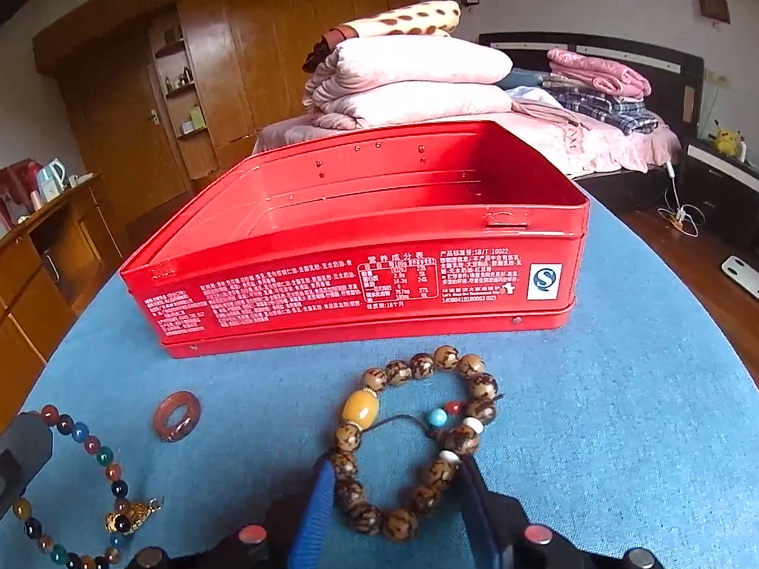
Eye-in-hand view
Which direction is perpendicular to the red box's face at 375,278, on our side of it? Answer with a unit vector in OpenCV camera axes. (-0.07, 0.56, -0.82)
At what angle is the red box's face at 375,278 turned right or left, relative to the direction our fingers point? 2° left
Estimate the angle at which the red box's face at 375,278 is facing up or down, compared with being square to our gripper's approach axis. 35° down
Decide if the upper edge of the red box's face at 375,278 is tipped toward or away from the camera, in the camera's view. Toward the camera
